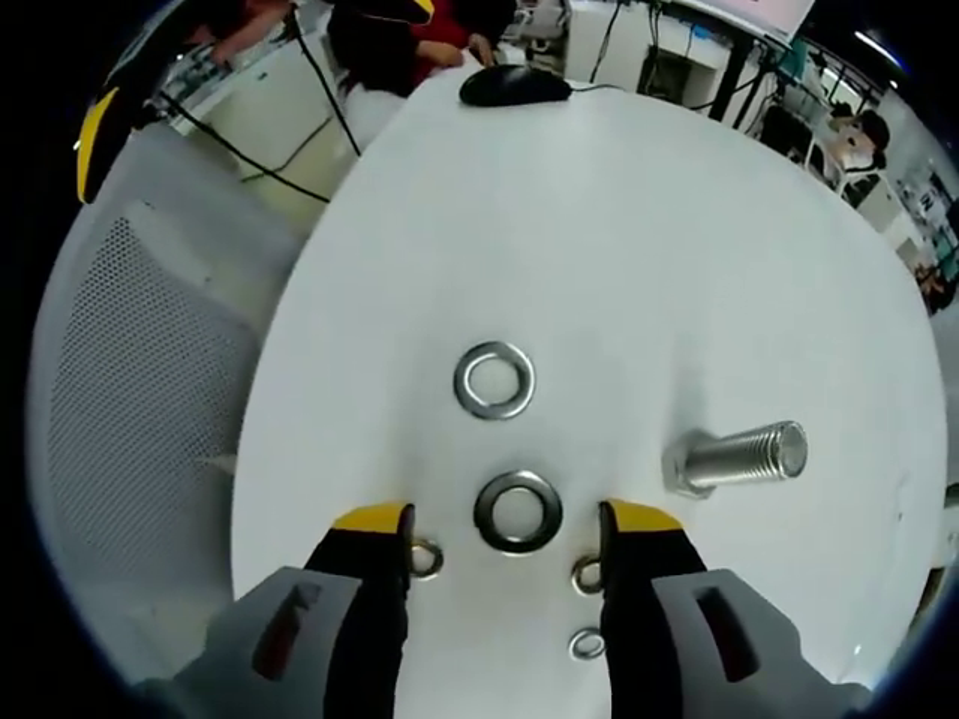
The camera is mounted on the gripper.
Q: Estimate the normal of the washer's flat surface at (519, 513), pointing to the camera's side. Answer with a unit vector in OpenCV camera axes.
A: [-0.08, -0.34, -0.94]
